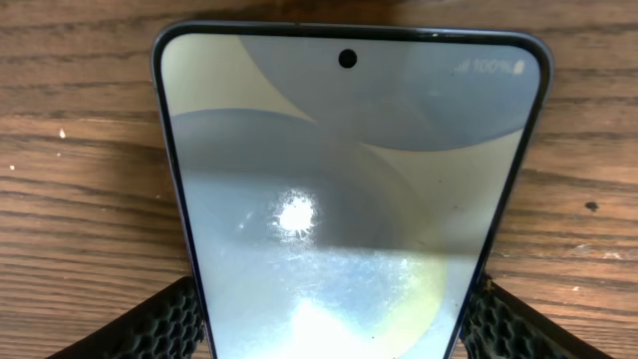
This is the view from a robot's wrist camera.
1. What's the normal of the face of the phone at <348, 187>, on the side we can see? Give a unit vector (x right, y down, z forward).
x=-0.05, y=0.44, z=-0.90
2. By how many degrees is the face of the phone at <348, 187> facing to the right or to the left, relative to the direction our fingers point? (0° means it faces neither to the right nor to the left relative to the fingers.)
Left by 3 degrees
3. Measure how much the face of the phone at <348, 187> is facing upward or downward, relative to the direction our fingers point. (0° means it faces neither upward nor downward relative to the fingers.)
0 degrees
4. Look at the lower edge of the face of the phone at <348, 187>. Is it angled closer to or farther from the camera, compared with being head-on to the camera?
Farther
